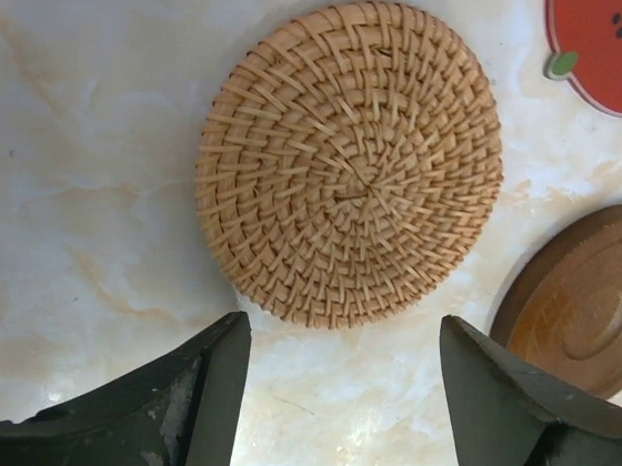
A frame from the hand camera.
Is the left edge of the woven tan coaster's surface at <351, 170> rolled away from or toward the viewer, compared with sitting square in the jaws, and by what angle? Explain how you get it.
Normal (right, down, forward): x=0.32, y=0.39, z=-0.86
Line between the fingertips: x=1.00, y=0.00, z=-0.06
Result: 22 degrees toward.
